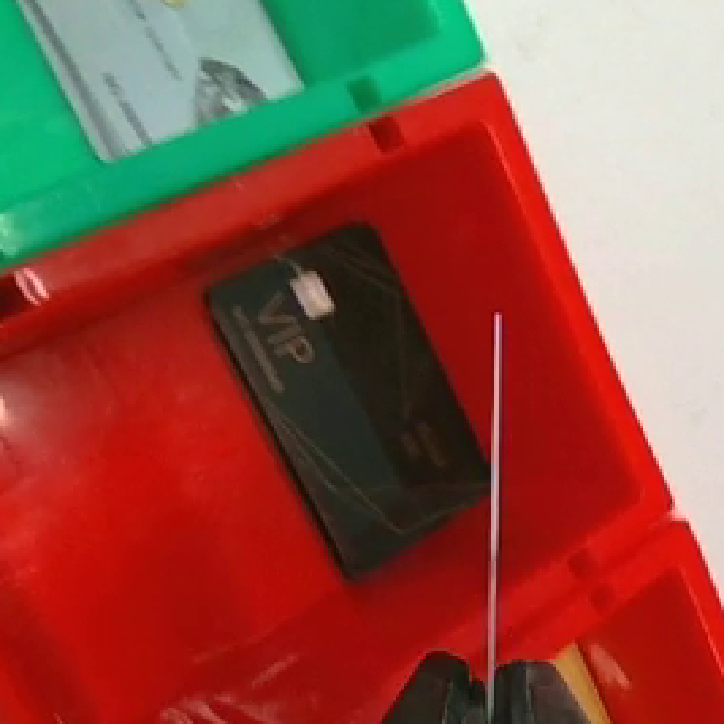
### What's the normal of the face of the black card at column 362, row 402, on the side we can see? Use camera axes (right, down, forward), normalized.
(0.38, -0.08, -0.92)

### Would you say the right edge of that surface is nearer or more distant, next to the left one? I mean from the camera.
more distant

